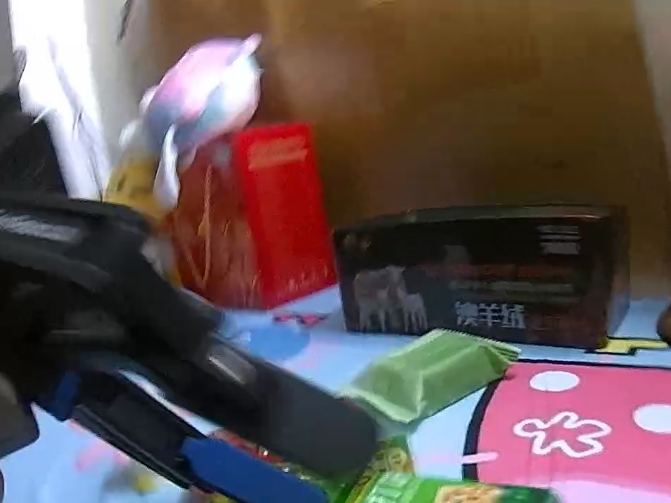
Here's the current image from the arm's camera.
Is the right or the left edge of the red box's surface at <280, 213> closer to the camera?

the left edge

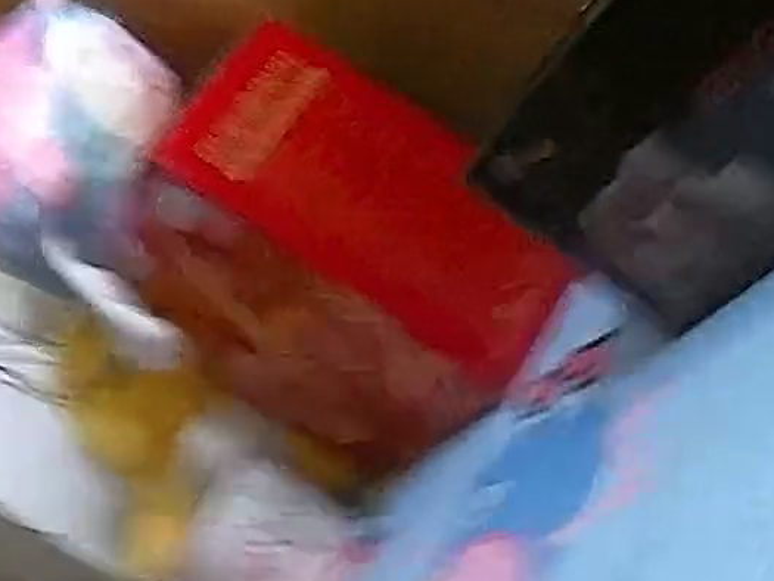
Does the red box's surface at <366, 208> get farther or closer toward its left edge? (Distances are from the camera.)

closer

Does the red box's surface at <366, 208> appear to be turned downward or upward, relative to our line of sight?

up

